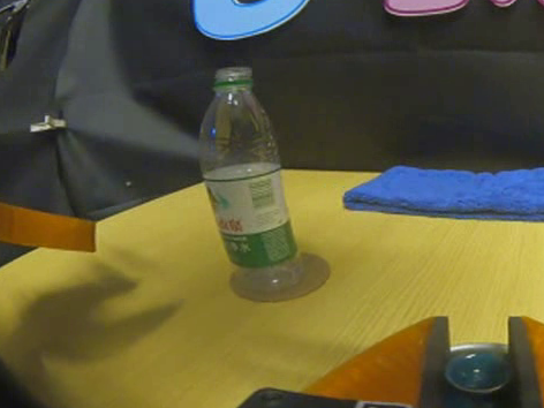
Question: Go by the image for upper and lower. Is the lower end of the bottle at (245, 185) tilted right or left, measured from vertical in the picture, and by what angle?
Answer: right by 13°

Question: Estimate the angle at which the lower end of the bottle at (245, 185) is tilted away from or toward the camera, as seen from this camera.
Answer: away by 12°

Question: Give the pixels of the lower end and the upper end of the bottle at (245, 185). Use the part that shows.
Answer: (282, 300) and (228, 67)

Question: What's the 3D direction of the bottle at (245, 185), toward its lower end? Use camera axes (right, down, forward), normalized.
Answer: (0.21, 0.95, 0.25)

